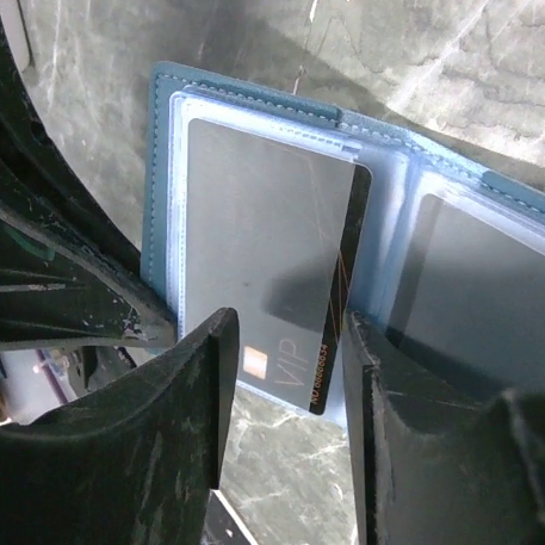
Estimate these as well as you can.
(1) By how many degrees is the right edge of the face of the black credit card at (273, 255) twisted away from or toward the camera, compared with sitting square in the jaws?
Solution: Toward the camera by 26 degrees.
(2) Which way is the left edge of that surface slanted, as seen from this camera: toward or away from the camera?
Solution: Away from the camera.
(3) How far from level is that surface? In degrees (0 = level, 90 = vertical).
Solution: 20 degrees.
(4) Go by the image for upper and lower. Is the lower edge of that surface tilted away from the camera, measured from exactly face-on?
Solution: Yes.
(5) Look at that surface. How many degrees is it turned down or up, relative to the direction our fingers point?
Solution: Up by 23 degrees.
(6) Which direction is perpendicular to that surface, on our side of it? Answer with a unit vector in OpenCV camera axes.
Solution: [-0.49, 0.42, -0.76]
